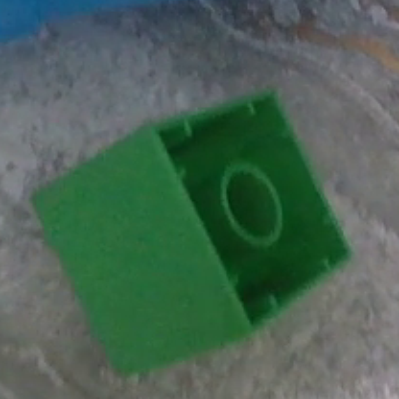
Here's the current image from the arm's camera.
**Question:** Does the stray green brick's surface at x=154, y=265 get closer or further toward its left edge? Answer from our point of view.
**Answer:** Further.

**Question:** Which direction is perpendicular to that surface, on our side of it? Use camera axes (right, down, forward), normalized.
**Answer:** x=-0.56, y=0.24, z=-0.79

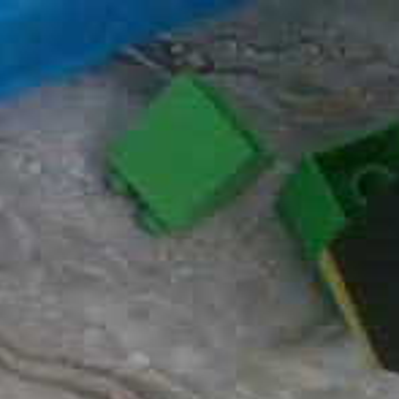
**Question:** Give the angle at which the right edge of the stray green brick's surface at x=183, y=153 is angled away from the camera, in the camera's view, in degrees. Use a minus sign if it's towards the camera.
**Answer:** -11

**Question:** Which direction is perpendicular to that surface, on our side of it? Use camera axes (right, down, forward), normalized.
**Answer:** x=-0.18, y=0.00, z=-0.98

